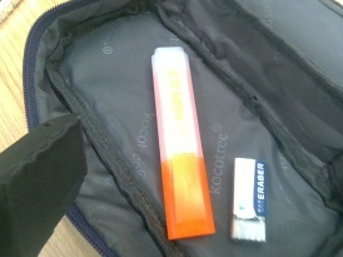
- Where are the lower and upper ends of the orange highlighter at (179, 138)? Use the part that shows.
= (190, 237) and (168, 46)
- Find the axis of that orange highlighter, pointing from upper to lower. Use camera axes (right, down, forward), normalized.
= x=0.10, y=0.91, z=-0.39
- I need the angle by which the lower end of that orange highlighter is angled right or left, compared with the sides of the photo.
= Right by 7°.
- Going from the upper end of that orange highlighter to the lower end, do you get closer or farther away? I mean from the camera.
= Closer.
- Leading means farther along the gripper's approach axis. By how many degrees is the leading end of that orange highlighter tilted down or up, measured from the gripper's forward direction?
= Up by 45°.
